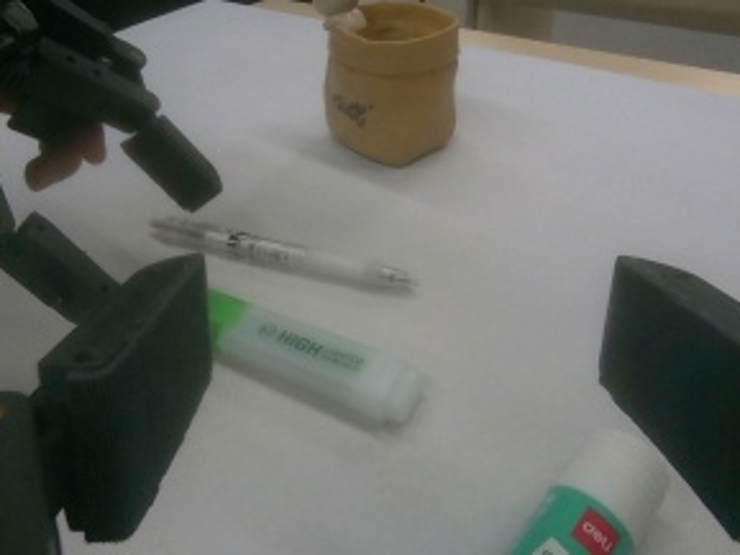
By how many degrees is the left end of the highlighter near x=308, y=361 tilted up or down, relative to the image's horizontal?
Up by 23 deg
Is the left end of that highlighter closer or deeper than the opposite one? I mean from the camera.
Deeper
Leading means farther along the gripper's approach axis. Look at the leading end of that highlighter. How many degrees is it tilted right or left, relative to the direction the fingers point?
Left by 62 deg
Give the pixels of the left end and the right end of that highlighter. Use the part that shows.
x=199, y=315 and x=417, y=407
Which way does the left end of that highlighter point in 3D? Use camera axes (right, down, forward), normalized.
x=-0.89, y=-0.29, z=0.36
